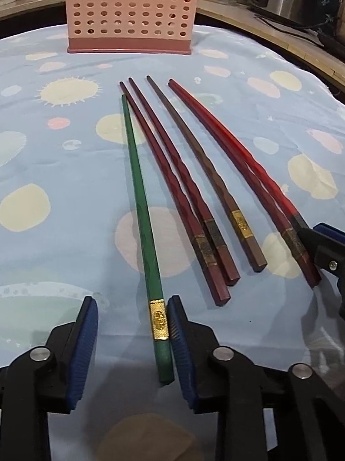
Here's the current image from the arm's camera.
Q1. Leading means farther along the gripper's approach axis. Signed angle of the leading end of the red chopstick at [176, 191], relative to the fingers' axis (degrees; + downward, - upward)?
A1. -41

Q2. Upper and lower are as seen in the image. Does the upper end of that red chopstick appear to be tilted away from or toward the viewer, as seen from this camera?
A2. away

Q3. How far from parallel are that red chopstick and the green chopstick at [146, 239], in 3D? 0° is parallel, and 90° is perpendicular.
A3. 8°

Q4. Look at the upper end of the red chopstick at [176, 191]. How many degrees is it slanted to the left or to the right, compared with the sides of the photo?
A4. left by 25°

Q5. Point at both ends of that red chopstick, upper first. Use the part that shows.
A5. [121, 82] and [224, 304]

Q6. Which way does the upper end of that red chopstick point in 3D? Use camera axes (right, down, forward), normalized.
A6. x=-0.31, y=-0.80, z=0.51

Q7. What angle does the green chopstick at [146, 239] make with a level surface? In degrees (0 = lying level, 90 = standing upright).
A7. 2°

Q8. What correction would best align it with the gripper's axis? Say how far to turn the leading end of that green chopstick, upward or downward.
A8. turn it down by 40°

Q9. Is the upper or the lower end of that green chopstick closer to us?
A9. lower

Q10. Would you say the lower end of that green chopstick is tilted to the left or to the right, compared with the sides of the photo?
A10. right

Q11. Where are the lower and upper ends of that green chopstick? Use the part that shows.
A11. [167, 384] and [123, 94]

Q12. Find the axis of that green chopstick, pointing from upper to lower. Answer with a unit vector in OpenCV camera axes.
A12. x=0.18, y=0.82, z=-0.55

